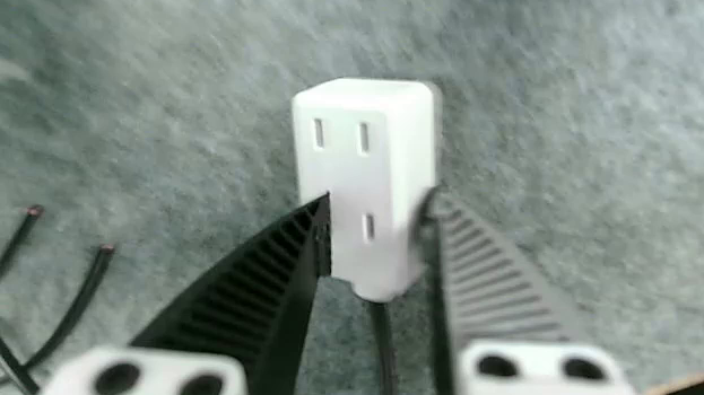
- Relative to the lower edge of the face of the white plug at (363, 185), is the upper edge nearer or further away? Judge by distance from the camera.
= Nearer.
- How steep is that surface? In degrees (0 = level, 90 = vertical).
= 17°.
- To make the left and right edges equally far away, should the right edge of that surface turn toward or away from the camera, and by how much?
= Turn it away from the camera by 33°.
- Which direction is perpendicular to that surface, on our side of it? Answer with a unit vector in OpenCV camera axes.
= x=-0.51, y=0.42, z=-0.75
